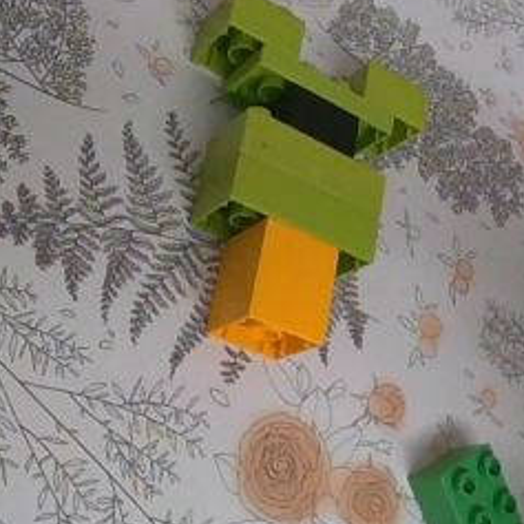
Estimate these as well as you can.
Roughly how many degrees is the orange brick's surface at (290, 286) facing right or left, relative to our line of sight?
32° right
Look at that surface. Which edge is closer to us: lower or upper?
lower
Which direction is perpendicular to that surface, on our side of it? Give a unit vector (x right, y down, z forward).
[0.49, -0.26, -0.83]
